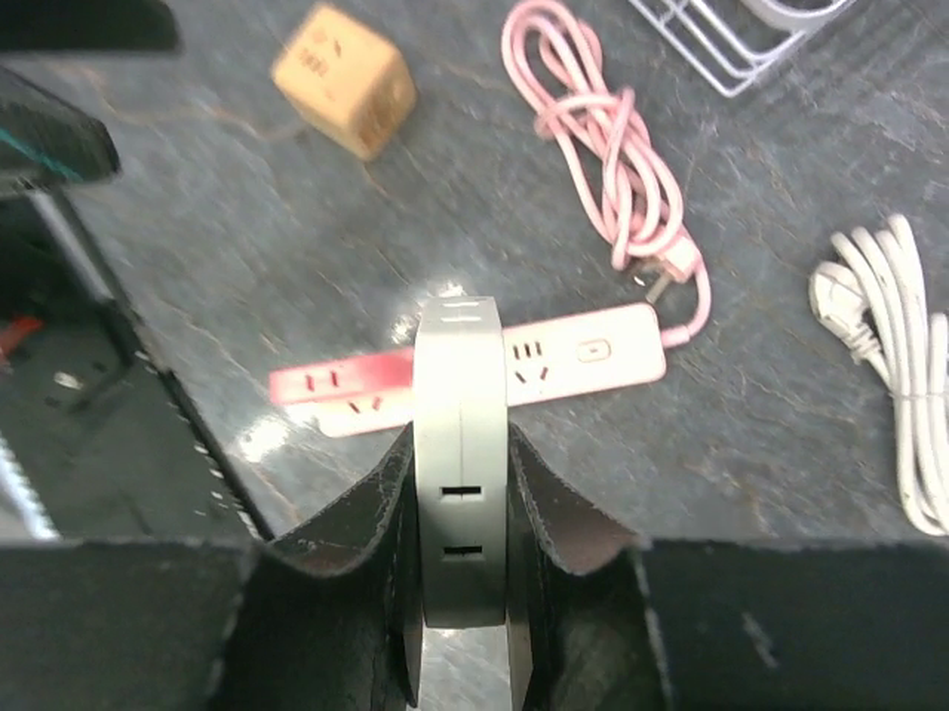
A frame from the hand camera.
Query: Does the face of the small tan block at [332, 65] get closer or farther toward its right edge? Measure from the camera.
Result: closer
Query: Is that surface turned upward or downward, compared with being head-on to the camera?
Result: upward
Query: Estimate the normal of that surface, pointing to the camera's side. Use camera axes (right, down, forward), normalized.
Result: (-0.12, -0.08, -0.99)
